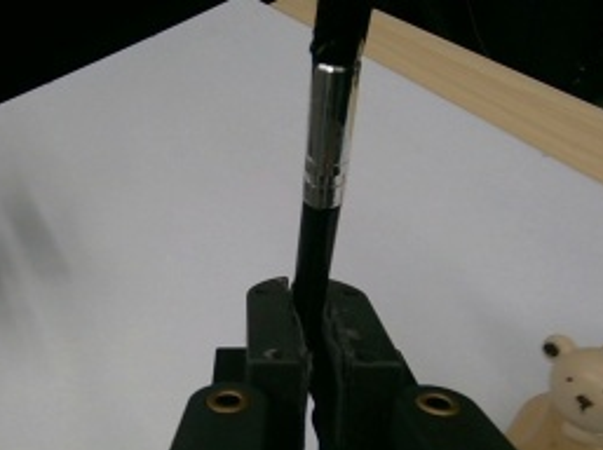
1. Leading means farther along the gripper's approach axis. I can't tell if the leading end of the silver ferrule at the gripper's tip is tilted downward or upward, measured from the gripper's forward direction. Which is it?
down
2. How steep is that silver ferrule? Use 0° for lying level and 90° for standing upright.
76 degrees
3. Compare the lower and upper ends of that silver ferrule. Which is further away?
lower
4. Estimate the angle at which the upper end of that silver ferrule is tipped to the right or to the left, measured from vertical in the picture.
5 degrees right
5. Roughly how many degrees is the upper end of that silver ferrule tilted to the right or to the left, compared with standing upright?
8 degrees right
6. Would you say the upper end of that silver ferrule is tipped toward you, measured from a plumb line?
no
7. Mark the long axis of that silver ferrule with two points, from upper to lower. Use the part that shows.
[338, 65] and [324, 208]
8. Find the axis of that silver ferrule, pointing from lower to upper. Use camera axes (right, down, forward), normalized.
[0.04, -0.82, -0.57]
